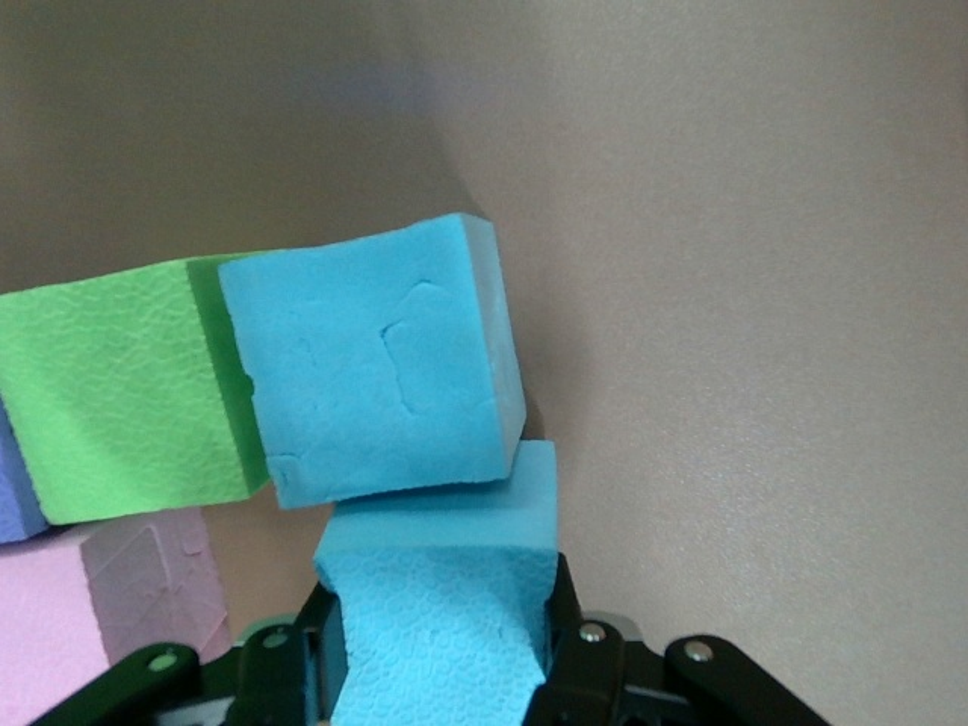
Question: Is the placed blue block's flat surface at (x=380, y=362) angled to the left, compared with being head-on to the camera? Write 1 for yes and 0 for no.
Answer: 1

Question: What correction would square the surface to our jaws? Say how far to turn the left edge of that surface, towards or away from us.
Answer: Turn it towards us by 9°.

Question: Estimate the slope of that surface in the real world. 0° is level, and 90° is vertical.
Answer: 2°.

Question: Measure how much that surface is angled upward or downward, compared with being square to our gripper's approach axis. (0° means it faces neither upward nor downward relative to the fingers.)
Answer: Downward by 3°.

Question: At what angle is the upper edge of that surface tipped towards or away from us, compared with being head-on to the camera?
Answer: Towards us by 10°.

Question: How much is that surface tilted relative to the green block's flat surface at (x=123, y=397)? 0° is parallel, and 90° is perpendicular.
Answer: 6°.

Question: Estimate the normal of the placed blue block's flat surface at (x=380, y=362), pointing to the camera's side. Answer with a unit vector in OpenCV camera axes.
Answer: [-0.16, 0.17, -0.97]

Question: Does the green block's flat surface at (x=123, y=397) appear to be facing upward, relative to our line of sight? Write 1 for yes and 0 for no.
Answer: 0

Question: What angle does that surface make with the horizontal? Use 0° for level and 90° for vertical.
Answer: 5°.

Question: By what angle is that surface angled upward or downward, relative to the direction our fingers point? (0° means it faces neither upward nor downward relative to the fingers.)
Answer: Downward by 5°.

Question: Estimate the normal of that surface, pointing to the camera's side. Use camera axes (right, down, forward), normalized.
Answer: [-0.05, 0.20, -0.98]

